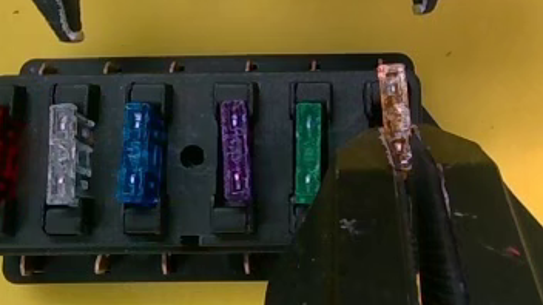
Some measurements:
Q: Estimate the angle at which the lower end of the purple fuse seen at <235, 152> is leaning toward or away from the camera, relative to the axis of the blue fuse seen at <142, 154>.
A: 3° away from the camera
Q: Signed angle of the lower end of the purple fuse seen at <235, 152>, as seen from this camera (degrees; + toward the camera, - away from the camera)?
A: 7
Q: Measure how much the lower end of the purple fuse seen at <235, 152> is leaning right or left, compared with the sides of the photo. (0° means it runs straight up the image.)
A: 2° right
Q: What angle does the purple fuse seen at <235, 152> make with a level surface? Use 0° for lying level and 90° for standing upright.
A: 1°
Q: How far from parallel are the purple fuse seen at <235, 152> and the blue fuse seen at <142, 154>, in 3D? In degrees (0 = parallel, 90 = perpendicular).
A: 4°
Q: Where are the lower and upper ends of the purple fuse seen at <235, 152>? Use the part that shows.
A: <237, 206> and <233, 100>
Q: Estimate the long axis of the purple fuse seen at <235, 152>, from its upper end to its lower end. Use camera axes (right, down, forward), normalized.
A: (0.06, 0.99, -0.12)
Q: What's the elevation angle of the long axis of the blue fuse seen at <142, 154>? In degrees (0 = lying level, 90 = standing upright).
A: 2°
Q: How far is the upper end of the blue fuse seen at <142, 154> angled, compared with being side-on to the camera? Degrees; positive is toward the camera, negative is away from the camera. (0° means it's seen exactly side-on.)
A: -10
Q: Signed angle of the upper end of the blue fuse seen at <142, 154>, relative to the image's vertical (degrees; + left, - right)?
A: -2
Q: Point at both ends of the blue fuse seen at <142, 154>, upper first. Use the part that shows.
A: <144, 102> and <140, 207>
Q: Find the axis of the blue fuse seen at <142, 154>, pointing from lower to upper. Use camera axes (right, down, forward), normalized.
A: (-0.02, -0.98, 0.18)
